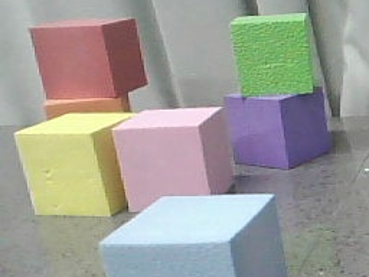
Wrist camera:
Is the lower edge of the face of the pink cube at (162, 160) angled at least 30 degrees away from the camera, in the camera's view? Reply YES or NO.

NO

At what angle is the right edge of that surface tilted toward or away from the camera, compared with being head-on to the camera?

20 degrees toward the camera

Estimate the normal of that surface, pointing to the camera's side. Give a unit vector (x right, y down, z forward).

(-0.31, 0.29, -0.91)

